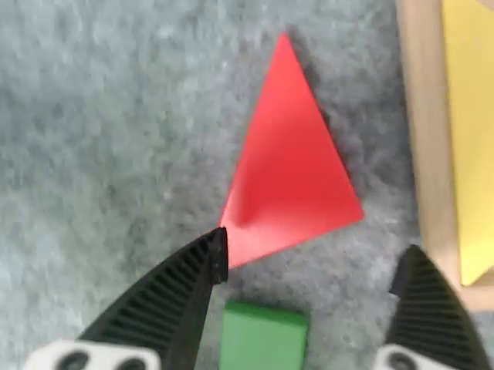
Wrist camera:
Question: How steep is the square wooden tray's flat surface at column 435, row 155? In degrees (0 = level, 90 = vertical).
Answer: 1 deg

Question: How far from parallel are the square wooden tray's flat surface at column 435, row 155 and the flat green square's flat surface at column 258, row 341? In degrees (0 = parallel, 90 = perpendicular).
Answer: 2 deg

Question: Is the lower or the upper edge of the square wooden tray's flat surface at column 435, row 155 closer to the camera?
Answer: Upper

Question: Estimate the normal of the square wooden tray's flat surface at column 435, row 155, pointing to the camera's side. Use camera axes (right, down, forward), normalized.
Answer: [-0.25, 0.25, -0.94]

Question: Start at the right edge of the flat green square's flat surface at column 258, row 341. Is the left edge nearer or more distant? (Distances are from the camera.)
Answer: More distant

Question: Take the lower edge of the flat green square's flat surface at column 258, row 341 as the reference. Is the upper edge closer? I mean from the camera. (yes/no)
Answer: Yes

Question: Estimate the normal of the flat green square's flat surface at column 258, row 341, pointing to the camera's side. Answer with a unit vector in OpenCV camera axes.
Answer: [-0.27, 0.23, -0.93]

